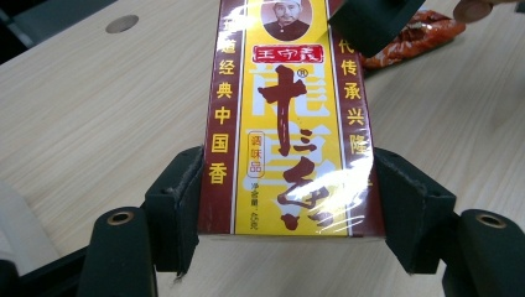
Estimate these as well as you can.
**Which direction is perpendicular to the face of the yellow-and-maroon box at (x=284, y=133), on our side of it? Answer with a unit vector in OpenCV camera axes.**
x=-0.04, y=-0.34, z=-0.94

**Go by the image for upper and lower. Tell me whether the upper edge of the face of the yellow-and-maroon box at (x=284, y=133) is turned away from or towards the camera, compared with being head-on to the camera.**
Away

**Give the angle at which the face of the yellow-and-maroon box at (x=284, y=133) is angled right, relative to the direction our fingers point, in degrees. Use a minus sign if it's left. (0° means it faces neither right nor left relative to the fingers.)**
-3

